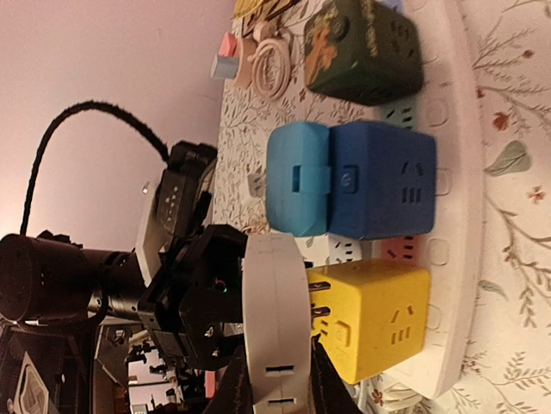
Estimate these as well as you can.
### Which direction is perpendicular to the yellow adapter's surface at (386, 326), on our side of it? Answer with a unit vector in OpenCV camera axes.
[0.40, 0.01, -0.92]

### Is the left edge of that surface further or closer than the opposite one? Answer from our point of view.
closer

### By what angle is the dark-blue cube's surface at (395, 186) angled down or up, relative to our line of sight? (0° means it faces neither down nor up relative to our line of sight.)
3° down

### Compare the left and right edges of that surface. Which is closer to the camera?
left

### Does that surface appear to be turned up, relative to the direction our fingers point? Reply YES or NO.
YES

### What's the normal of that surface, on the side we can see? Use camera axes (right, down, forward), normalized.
[0.42, 0.10, -0.90]

